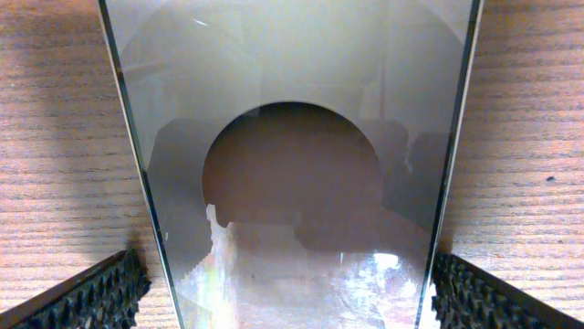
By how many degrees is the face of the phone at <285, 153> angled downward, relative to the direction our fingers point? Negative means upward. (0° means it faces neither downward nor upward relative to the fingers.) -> -4
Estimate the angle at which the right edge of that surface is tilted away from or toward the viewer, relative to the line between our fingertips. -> 1 deg toward the viewer
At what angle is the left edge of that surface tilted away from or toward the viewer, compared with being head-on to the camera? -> 3 deg away from the viewer
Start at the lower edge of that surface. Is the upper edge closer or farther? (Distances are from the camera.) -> closer
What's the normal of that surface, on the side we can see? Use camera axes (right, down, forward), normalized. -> (-0.02, 0.37, -0.93)
